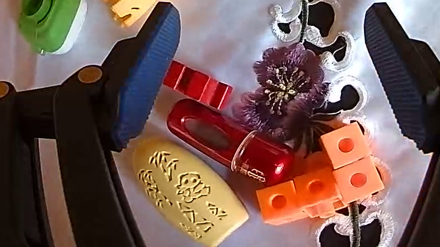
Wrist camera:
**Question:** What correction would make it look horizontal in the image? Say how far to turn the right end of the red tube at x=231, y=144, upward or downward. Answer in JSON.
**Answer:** {"turn": "up", "degrees": 28}

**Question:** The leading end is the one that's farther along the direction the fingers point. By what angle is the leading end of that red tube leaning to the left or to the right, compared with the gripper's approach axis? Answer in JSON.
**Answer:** {"direction": "left", "degrees": 61}

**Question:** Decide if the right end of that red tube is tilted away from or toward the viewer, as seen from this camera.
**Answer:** Toward.

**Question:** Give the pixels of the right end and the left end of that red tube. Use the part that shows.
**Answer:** x=293, y=173 and x=171, y=109

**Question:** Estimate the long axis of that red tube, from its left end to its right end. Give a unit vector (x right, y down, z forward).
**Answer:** x=0.81, y=0.46, z=-0.37

